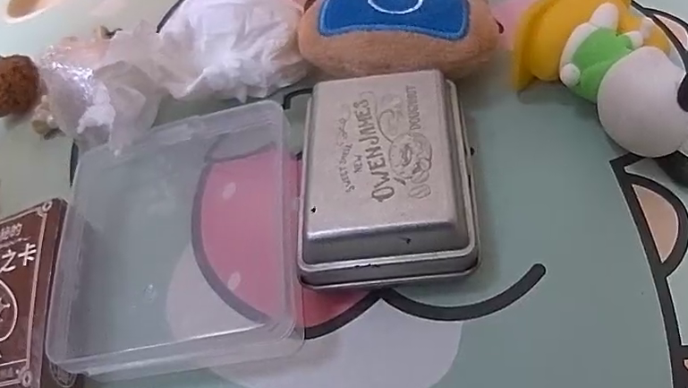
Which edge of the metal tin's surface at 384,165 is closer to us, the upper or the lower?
The lower edge
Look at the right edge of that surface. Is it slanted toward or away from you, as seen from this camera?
Toward me
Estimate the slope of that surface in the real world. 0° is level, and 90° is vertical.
2 deg
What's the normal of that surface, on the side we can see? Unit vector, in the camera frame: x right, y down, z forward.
x=-0.19, y=-0.54, z=-0.82
